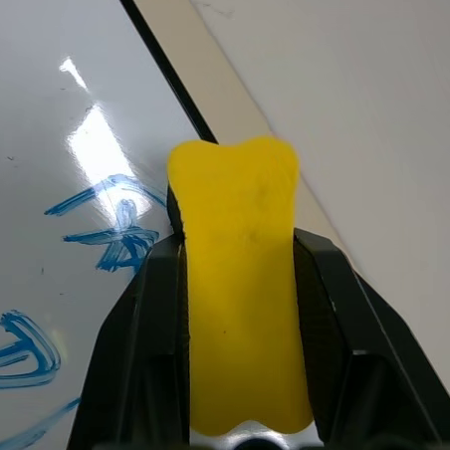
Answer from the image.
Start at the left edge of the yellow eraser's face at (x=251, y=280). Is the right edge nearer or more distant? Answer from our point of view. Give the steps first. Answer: Normal (right, down, forward): [0.13, -0.24, -0.96]
Result: more distant
